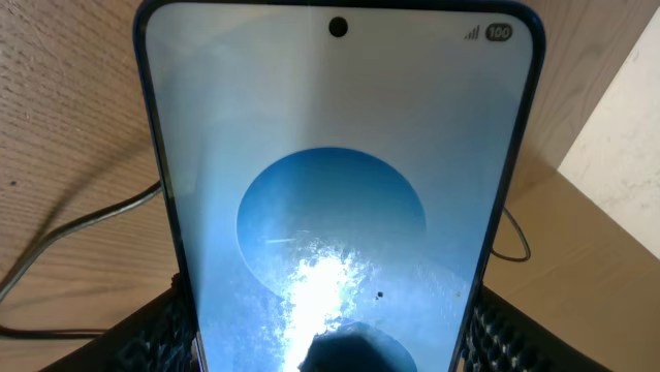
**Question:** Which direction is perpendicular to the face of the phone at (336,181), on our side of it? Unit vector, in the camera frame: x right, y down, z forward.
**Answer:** (-0.01, 0.39, -0.92)

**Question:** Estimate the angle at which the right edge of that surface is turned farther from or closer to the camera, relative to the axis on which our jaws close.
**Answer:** 0°

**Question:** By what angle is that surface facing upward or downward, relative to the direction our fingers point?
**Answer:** up by 3°

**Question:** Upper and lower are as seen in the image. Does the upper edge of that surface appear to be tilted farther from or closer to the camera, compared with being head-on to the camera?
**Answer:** closer

